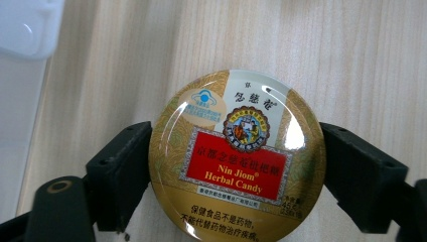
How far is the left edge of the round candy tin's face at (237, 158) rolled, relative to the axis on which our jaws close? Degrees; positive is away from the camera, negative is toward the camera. -2
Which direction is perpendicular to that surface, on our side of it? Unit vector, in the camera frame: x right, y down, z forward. x=0.04, y=-0.07, z=-1.00
